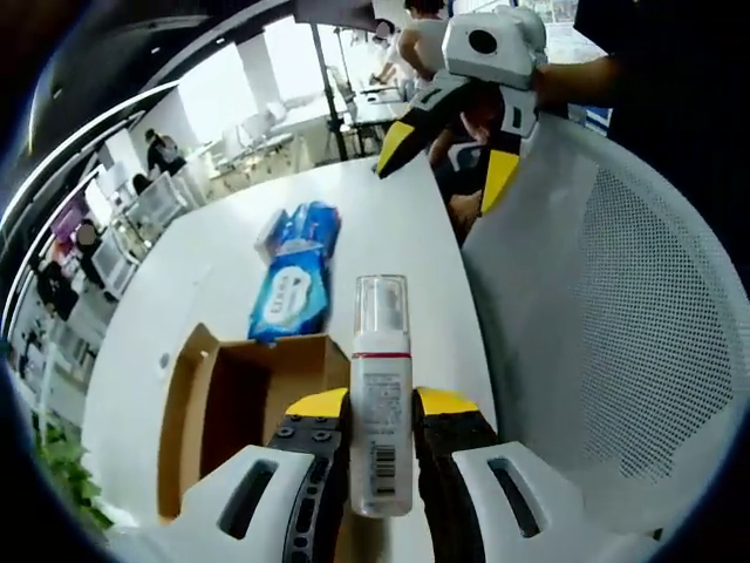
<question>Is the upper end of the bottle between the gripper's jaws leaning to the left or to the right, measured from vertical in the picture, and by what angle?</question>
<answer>0°</answer>
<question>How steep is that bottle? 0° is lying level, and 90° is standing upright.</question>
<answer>10°</answer>
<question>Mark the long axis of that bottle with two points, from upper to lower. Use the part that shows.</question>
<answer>x=382, y=276 and x=380, y=517</answer>
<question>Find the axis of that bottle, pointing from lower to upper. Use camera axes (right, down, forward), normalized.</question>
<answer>x=0.02, y=-0.87, z=0.49</answer>
